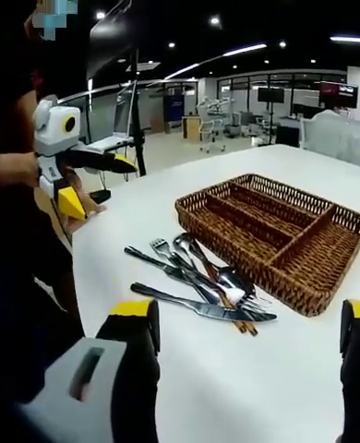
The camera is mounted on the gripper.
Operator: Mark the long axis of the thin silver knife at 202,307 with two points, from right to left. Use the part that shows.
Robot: 275,321 and 131,285
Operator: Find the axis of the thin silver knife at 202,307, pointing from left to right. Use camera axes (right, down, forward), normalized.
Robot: [0.87, 0.12, -0.47]
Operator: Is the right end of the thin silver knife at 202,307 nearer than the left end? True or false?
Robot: True.
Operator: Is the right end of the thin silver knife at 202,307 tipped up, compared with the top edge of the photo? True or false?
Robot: False.
